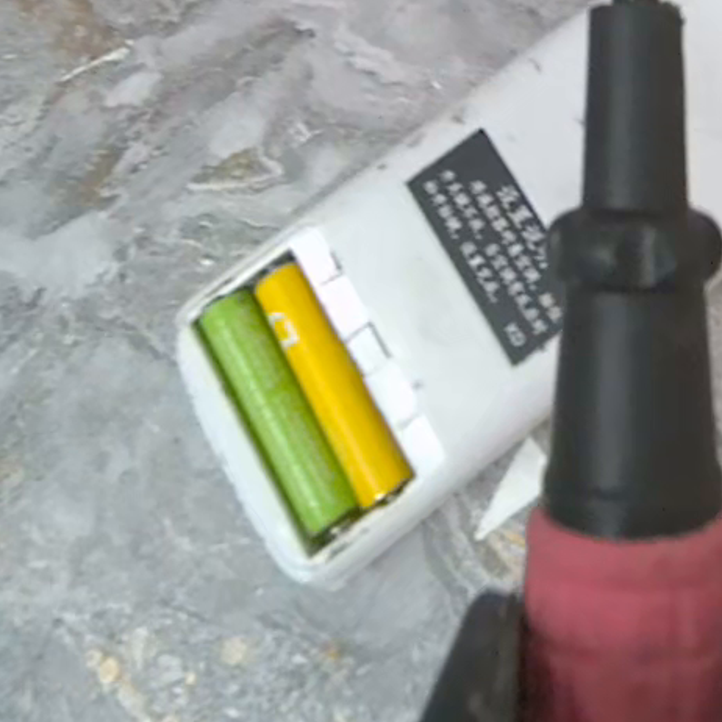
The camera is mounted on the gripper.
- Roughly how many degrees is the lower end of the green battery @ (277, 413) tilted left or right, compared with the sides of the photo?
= 26° right
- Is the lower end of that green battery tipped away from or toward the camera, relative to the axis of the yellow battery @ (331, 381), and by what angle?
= 0°
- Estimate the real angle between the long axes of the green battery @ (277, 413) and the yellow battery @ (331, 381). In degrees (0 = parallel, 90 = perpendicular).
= 1°
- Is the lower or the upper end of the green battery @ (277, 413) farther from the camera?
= the upper end
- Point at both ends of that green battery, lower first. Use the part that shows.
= (335, 530) and (219, 298)
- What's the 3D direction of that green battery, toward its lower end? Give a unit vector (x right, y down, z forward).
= x=0.50, y=0.85, z=-0.19
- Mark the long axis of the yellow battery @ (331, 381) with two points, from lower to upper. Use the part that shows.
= (390, 498) and (273, 268)
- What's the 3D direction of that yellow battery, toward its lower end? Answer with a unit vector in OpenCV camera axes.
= x=0.49, y=0.85, z=-0.19
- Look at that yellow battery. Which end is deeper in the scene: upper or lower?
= the upper end
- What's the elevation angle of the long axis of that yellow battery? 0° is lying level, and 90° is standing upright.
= 0°
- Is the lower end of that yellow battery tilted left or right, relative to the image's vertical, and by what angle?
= 27° right
